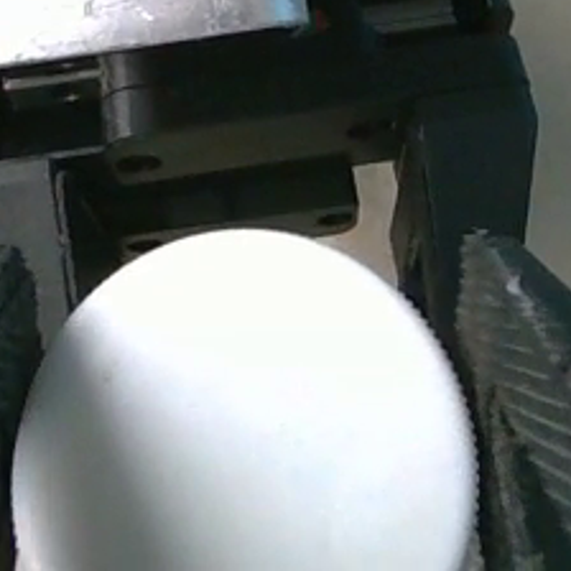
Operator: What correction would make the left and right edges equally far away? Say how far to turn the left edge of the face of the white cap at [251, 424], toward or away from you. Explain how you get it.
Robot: Normal (right, down, forward): (-0.05, -0.15, -0.99)
Result: Turn it toward me by 4°.
